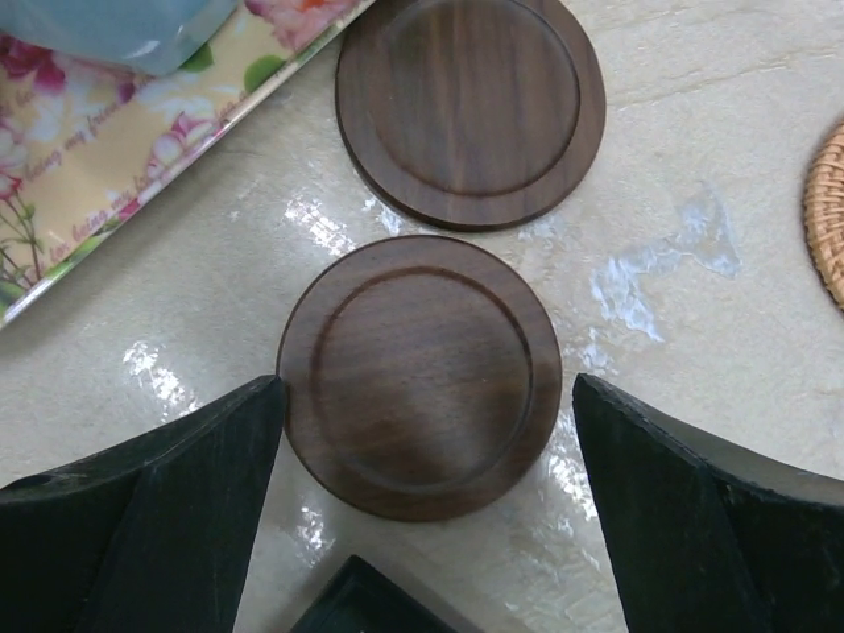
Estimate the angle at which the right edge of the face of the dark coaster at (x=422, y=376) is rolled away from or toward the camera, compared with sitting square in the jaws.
5 degrees away
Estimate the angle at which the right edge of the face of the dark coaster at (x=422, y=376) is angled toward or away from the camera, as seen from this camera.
4 degrees away
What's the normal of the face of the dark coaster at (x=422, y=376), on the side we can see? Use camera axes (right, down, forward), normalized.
x=0.06, y=-0.08, z=-1.00
